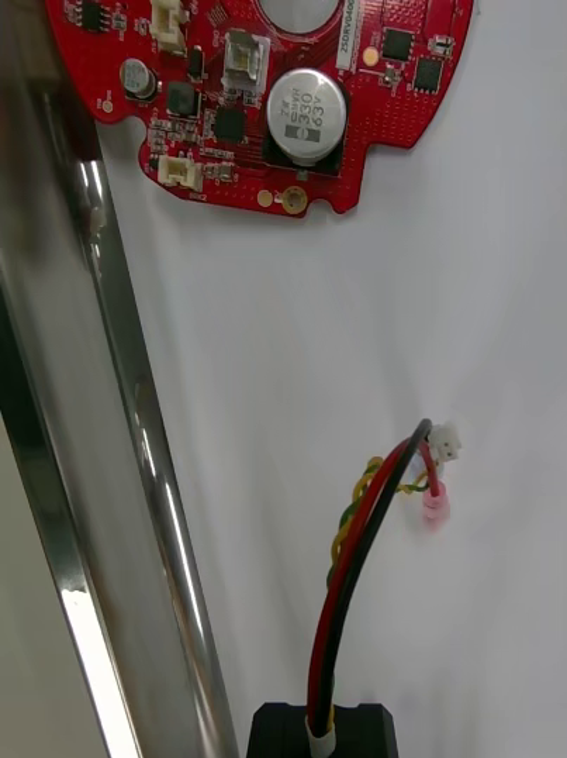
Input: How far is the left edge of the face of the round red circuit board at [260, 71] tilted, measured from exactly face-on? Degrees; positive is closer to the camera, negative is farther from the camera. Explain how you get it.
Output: Normal (right, down, forward): (-0.06, 0.22, -0.97)
Result: -6
